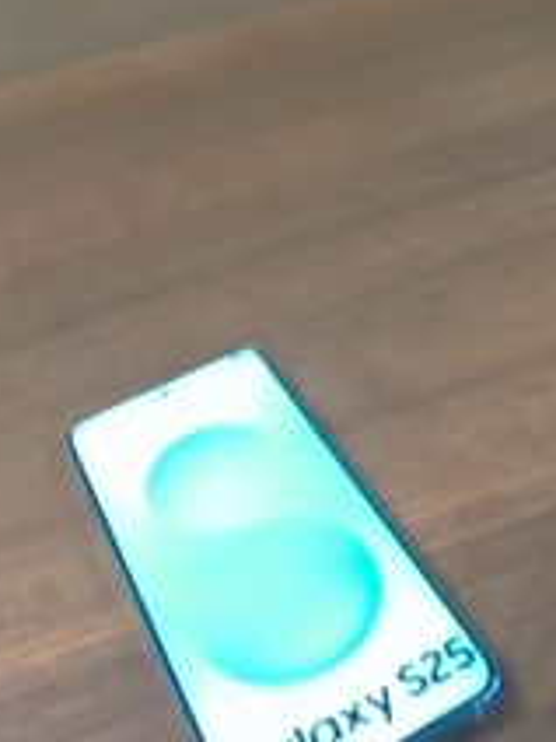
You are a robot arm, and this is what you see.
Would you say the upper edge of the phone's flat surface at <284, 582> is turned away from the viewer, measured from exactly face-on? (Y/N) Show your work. Normal (right, down, forward): (-0.21, -0.73, -0.65)
Result: Y
